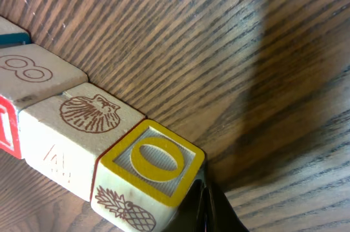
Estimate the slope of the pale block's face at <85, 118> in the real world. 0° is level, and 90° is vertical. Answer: 85°
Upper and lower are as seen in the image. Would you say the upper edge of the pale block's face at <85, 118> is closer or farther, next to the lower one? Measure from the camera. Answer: Farther
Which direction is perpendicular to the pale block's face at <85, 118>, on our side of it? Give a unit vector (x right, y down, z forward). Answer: x=0.27, y=-0.70, z=-0.66
